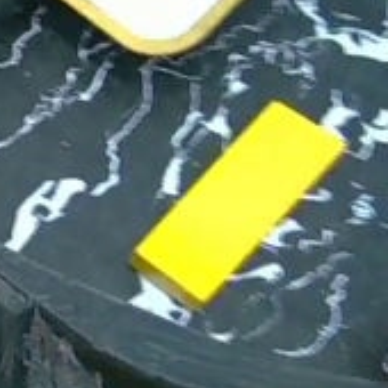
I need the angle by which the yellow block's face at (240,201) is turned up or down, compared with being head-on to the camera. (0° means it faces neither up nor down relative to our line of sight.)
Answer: 23° up
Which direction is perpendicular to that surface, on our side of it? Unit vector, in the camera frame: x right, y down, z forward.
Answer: (0.25, -0.39, -0.89)
